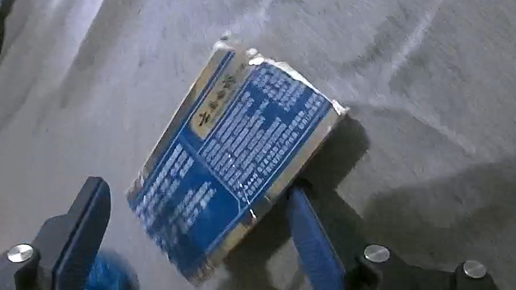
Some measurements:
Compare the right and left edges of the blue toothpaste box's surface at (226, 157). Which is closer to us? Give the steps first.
Normal (right, down, forward): (-0.43, 0.00, -0.90)
Result: right
